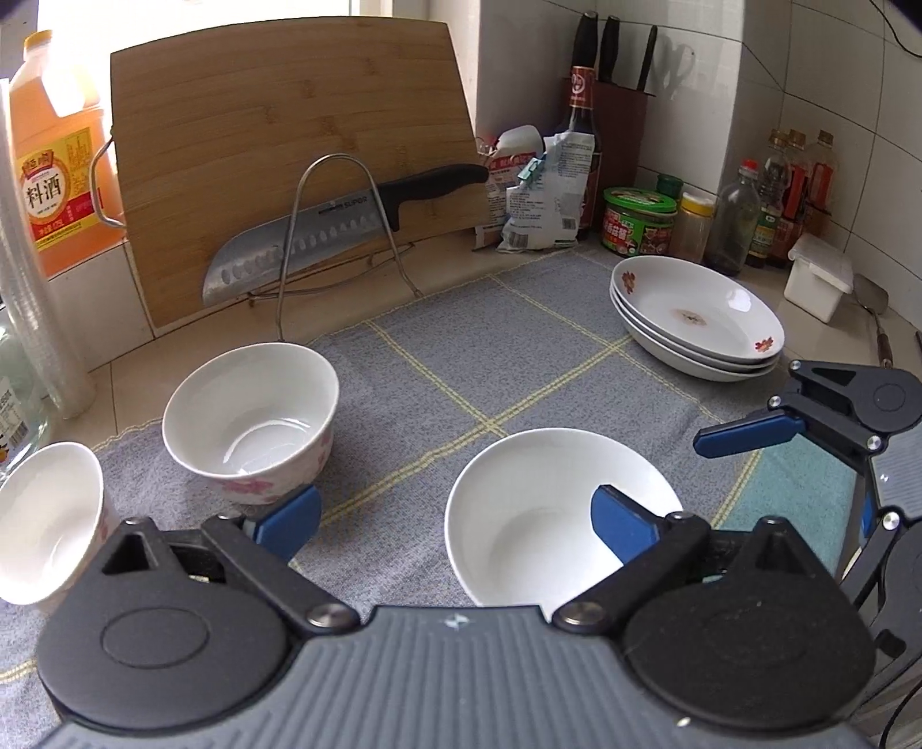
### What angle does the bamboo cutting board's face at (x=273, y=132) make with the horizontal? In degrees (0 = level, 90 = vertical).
67 deg.

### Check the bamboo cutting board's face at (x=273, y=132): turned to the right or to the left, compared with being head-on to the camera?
To the right.

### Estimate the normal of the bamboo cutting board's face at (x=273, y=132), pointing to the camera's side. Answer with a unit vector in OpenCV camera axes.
[0.61, 0.17, -0.77]

